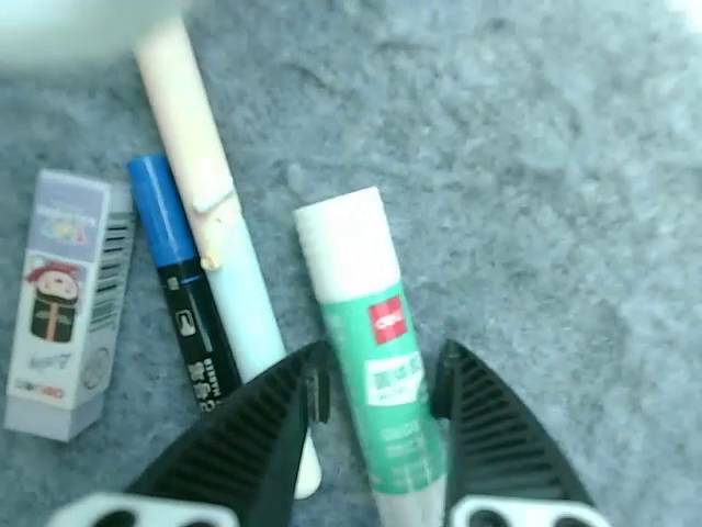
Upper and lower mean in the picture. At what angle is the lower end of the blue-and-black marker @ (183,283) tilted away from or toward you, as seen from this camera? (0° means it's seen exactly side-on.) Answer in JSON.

{"direction": "away", "degrees": 2}

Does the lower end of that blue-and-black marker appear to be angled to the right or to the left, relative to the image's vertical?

Right.

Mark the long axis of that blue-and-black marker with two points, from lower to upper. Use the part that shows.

(220,406) and (144,156)

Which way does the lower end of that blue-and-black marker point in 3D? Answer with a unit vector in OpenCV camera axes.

(0.26, 0.96, 0.09)

